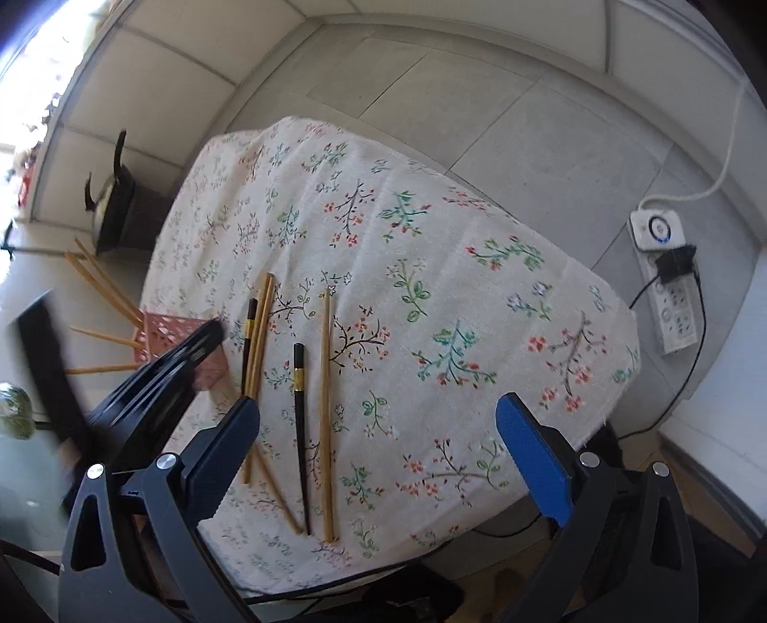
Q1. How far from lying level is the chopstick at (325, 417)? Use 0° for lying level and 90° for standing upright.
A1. 0 degrees

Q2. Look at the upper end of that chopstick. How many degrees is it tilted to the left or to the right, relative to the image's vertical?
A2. 0 degrees

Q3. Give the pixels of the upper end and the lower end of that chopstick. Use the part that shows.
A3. (327, 289) and (329, 542)

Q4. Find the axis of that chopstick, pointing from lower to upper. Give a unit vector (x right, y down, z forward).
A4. [0.02, -0.99, 0.10]

